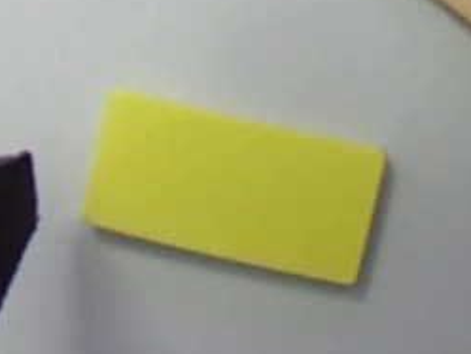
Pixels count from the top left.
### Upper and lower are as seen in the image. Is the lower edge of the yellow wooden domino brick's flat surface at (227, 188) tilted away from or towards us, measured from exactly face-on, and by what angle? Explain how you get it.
Normal (right, down, forward): [-0.05, 0.11, -0.99]
Result: 7° away from us

